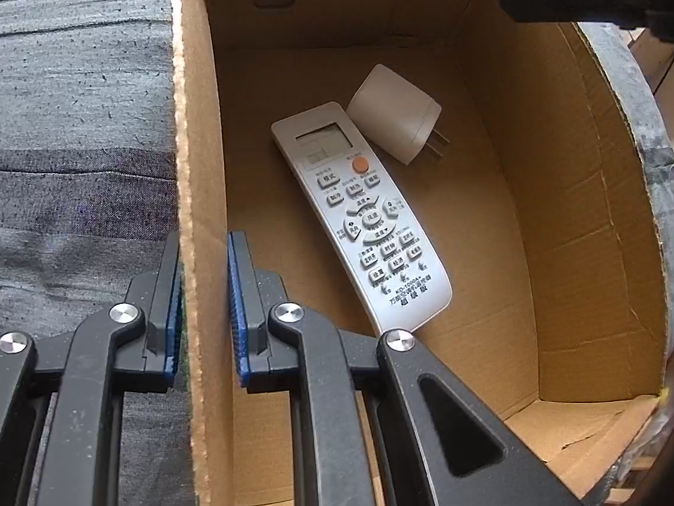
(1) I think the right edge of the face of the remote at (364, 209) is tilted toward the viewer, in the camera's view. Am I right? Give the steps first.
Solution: Normal (right, down, forward): x=0.24, y=-0.28, z=-0.93
Result: No
